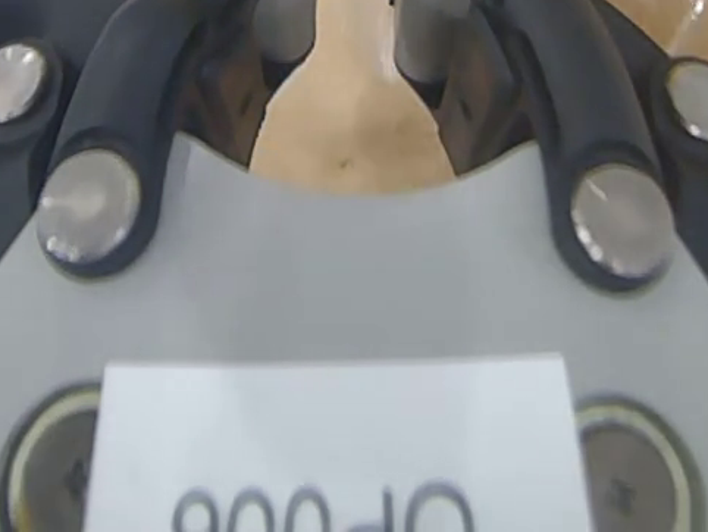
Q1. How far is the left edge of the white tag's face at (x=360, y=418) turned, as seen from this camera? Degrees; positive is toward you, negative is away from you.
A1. 1

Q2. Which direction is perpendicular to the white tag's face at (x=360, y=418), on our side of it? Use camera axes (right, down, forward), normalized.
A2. x=0.01, y=-0.22, z=-0.97

